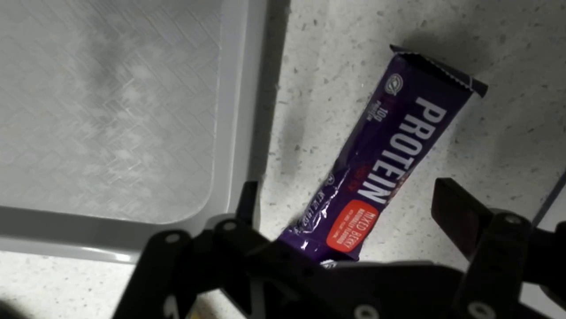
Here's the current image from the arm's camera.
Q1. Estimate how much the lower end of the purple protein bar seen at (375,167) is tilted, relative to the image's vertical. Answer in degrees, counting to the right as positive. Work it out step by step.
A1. Ends: lower (310,263); upper (445,63)
Result: -34

